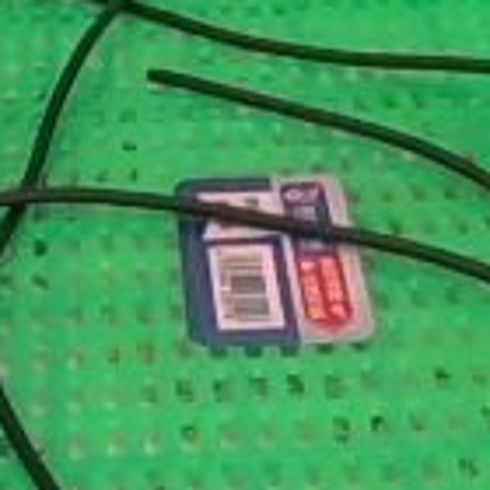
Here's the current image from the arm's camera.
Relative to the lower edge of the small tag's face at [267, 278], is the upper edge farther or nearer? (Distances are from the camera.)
Farther.
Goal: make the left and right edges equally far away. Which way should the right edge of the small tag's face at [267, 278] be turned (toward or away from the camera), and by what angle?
Turn it 5 degrees toward the camera.
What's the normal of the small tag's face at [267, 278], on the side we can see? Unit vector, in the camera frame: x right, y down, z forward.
[0.04, -0.80, -0.59]
